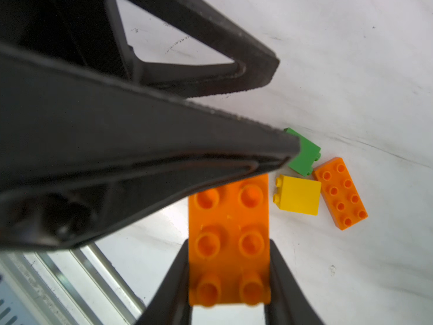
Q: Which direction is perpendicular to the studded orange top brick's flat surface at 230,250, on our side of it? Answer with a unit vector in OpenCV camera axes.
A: [-0.08, -0.03, -1.00]
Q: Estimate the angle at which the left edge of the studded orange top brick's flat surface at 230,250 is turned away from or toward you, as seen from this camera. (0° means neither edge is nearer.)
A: 1 degree away
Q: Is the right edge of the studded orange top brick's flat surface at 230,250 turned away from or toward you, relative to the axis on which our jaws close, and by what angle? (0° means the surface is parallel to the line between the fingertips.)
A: 1 degree toward
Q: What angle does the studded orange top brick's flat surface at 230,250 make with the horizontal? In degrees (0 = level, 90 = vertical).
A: 7 degrees
